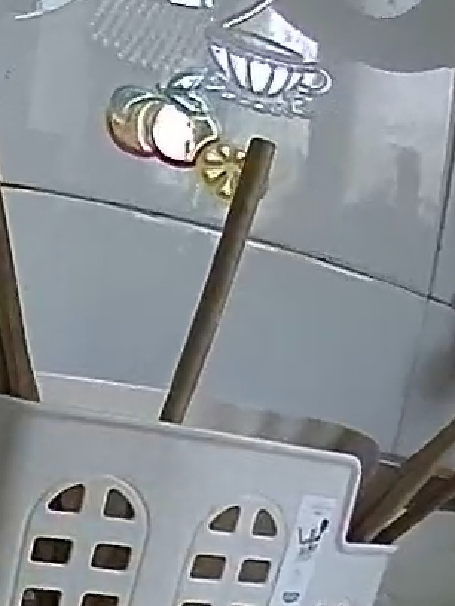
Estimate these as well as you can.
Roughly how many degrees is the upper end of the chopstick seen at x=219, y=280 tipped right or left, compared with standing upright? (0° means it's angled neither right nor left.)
right by 8 deg
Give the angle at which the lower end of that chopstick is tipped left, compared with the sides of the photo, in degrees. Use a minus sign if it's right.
19
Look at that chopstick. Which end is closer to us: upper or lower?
upper
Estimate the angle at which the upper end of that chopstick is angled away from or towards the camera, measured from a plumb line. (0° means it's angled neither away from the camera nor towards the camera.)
towards by 15 deg
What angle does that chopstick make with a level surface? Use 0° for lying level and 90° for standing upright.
74 deg
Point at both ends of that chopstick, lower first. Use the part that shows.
x=168, y=423 and x=265, y=138
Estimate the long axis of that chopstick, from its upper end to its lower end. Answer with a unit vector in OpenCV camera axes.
x=-0.35, y=0.90, z=0.28
